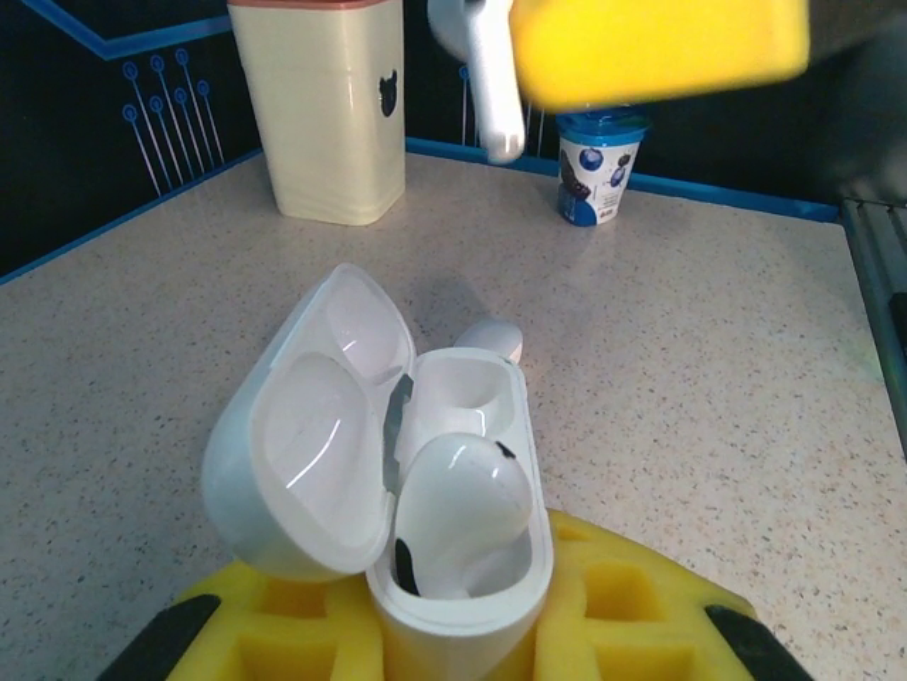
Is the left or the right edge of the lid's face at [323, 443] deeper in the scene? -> Right
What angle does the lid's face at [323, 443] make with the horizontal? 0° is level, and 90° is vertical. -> 53°
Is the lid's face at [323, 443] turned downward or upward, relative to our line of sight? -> Up
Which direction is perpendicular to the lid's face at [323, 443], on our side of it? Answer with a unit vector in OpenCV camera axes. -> x=0.78, y=-0.57, z=-0.26
